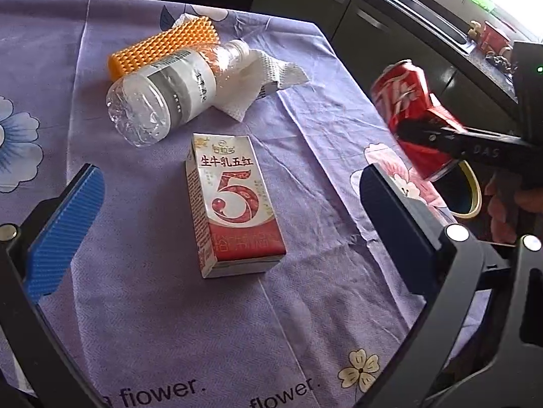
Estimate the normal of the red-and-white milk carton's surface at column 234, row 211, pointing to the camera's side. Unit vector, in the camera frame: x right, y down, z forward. [0.35, -0.55, -0.76]
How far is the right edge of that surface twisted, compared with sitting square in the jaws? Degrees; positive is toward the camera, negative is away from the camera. -15
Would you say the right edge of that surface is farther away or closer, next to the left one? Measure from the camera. Farther away
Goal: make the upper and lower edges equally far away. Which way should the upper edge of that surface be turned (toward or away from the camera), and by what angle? Turn it toward the camera by 33°
